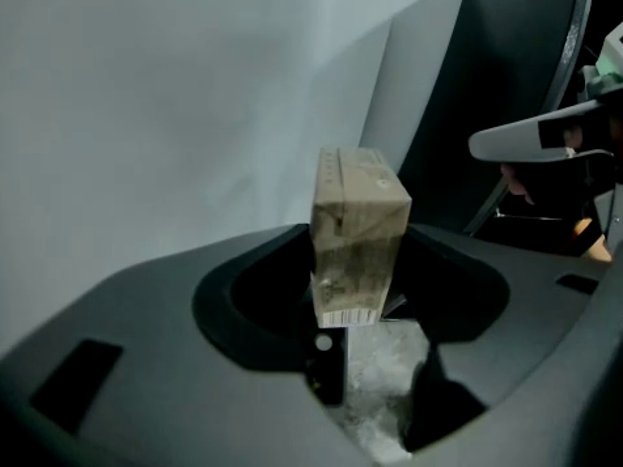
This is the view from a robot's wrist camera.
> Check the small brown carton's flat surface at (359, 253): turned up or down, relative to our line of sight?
down
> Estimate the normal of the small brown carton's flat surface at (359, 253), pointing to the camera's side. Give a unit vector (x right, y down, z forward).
[-0.04, 0.63, -0.77]
